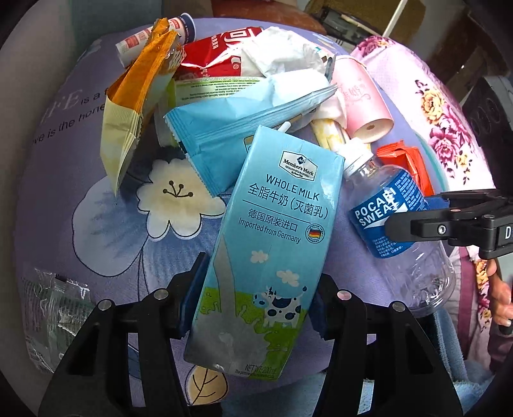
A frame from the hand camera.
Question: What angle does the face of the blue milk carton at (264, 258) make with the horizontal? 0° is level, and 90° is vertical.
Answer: 13 degrees

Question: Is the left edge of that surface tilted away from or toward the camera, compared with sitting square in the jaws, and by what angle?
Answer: 4 degrees toward the camera

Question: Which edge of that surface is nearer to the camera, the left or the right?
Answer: the left edge

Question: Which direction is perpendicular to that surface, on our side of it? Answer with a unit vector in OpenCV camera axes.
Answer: x=0.12, y=-0.15, z=-0.98

